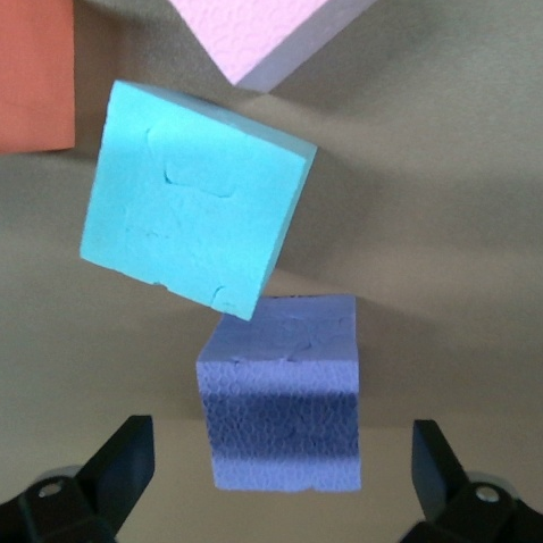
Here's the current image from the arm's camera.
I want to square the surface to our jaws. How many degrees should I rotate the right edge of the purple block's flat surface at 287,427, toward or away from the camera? turn it 3 deg away from the camera
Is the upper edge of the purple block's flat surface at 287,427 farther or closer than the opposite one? closer
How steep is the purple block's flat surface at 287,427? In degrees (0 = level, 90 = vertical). 1 deg
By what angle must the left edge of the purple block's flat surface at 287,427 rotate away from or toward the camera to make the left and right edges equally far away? turn it 7 deg toward the camera
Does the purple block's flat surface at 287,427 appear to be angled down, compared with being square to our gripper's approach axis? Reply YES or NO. YES
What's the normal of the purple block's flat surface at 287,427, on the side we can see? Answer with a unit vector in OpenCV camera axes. x=-0.14, y=0.30, z=-0.94
